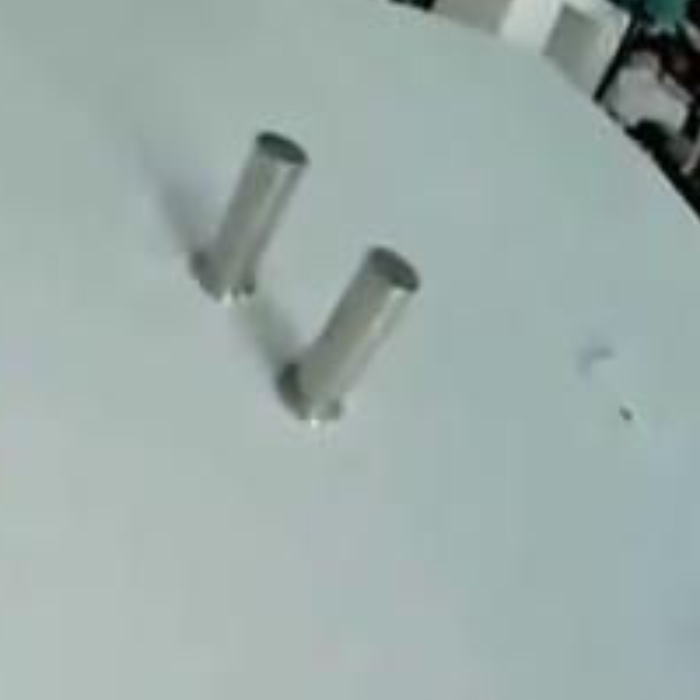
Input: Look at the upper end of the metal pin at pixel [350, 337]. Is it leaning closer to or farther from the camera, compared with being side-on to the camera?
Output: closer to the camera
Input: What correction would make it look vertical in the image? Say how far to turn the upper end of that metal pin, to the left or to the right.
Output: turn it to the left by 34 degrees
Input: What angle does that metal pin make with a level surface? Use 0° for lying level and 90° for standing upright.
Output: 88 degrees
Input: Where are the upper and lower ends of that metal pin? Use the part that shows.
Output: [401, 257] and [296, 414]
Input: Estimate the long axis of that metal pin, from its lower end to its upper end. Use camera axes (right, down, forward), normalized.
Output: x=0.50, y=-0.65, z=-0.57
